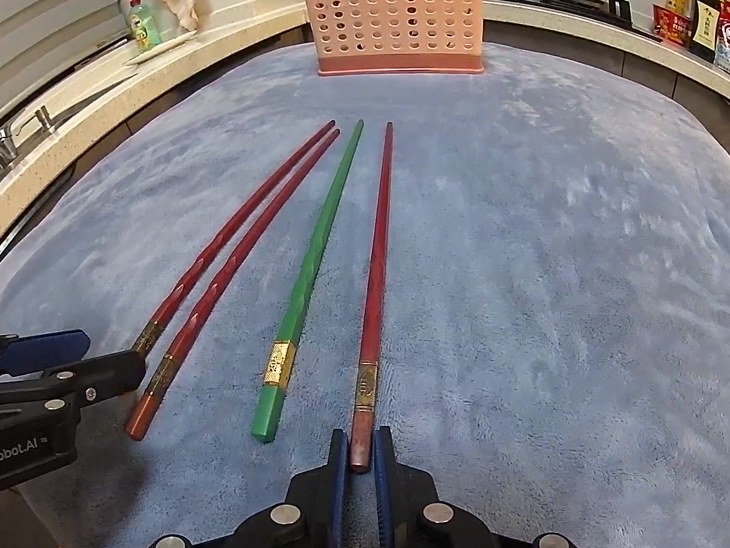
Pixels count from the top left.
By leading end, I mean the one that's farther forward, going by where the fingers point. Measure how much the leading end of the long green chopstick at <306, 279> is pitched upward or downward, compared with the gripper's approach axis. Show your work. Ends: upper <361, 120>; lower <260, 441>
Axis, lower to upper (right, down, forward): (0.14, -0.72, 0.68)
Fingers: (-0.01, -0.06, 1.00)
Result: 44 deg up
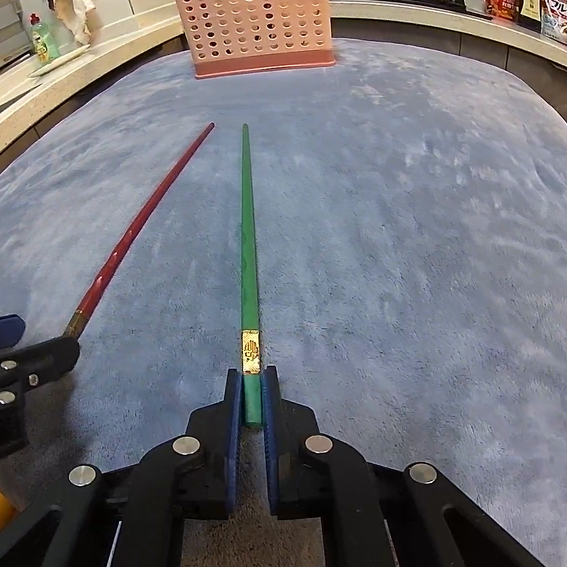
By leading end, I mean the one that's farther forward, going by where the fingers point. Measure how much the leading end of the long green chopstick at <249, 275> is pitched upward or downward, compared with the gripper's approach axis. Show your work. Ends: upper <245, 124>; lower <253, 426>
Axis, lower to upper (right, down, forward): (-0.08, -0.78, 0.63)
Fingers: (-0.09, -0.22, 0.97)
Result: 38 deg up
